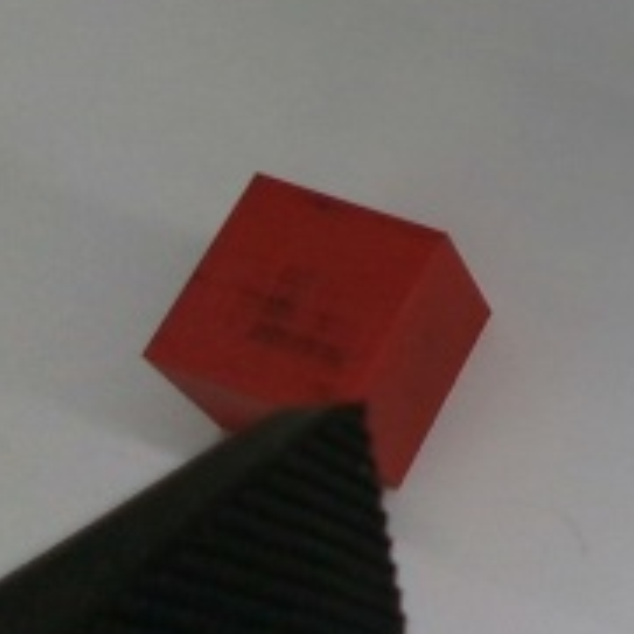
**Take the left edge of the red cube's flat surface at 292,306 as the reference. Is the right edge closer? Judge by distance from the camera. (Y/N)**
Y

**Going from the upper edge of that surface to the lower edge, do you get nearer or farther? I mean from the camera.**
Nearer

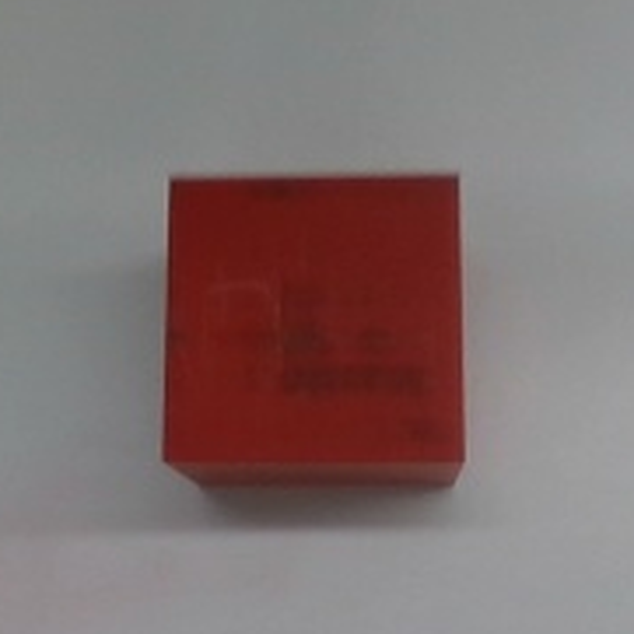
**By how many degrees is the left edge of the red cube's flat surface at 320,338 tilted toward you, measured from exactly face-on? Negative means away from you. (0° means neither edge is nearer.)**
-4

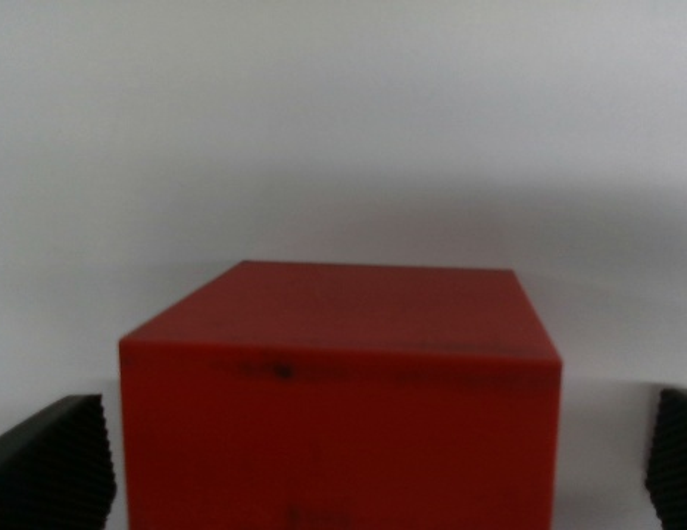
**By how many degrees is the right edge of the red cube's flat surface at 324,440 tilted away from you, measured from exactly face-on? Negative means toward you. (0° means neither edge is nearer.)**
-5

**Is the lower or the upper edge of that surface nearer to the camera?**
Upper

